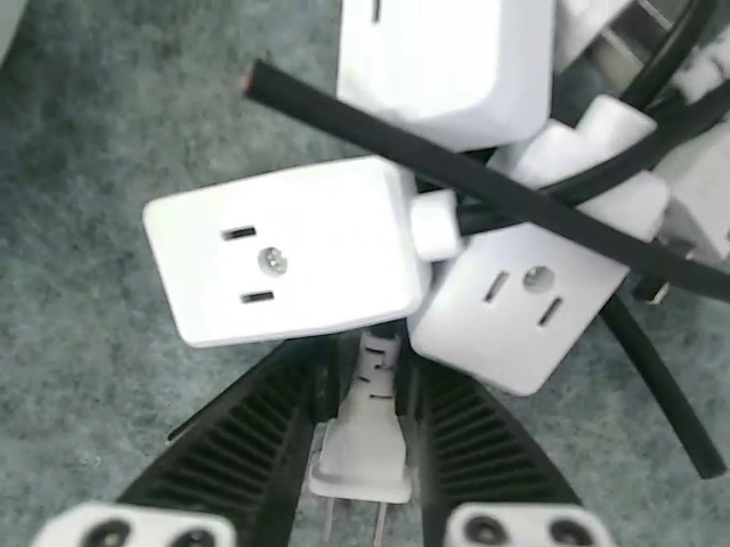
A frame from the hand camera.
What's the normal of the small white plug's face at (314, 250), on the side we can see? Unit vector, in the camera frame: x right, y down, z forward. (-0.21, 0.22, -0.95)
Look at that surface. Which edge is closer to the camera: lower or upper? The upper edge.
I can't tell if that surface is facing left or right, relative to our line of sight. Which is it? Left.
